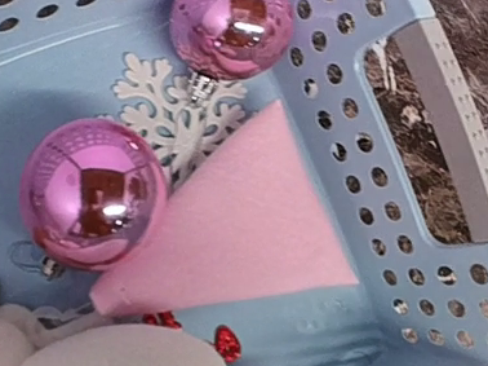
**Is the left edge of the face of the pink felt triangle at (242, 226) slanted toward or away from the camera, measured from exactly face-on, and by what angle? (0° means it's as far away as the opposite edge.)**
toward the camera by 23°

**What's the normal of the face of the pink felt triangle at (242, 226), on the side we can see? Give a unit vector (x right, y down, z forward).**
x=0.40, y=-0.18, z=-0.90

